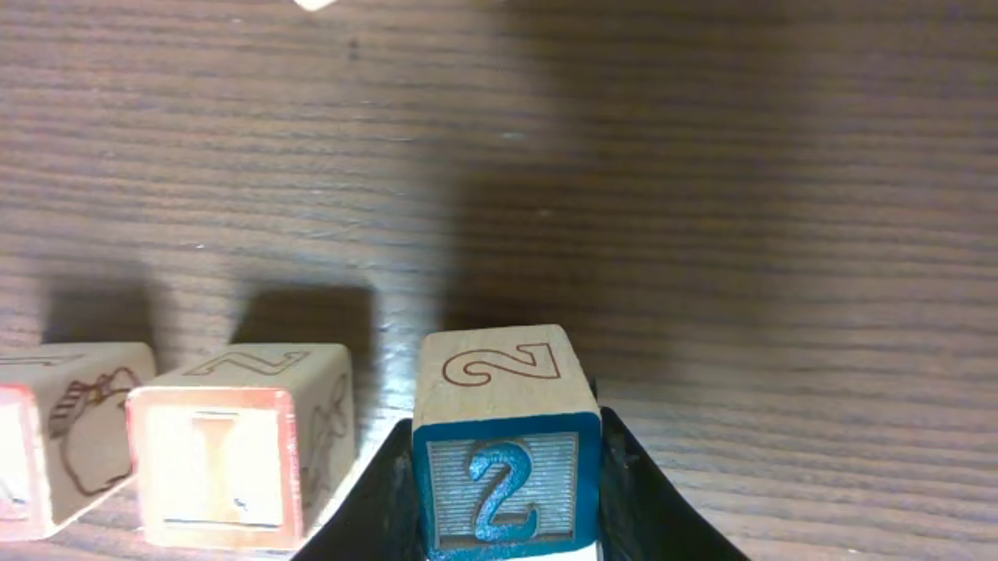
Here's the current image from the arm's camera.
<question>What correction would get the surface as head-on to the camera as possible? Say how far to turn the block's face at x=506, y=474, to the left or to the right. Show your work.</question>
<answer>Normal (right, down, forward): (0.07, 0.34, -0.94)
Result: turn it 6° left</answer>
